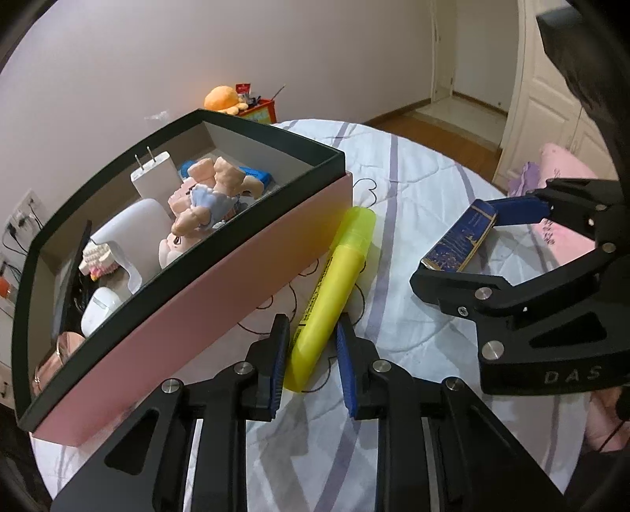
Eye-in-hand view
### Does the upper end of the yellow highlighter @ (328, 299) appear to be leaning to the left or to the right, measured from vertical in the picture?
right

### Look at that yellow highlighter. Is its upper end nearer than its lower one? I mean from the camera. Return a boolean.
false

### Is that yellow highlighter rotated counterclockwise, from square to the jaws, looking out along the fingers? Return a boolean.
false

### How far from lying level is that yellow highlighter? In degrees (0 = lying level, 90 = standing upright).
9 degrees

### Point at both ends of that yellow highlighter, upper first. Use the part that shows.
(365, 207) and (288, 389)

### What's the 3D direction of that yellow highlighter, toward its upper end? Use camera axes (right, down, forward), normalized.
x=0.39, y=-0.84, z=0.37

